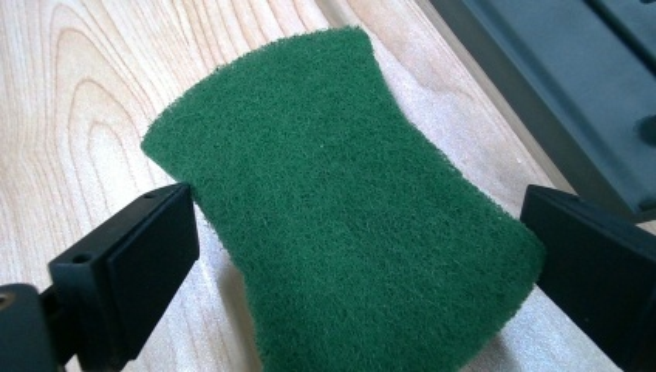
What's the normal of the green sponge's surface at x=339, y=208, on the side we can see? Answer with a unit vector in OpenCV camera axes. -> [-0.08, -0.29, -0.95]
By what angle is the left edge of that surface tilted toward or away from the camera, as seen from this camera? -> away by 3°
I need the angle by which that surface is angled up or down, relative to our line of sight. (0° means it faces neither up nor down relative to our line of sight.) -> up by 13°
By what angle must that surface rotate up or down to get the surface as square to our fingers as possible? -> turn it down by 34°
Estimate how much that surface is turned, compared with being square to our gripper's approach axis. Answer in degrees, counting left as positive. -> 6
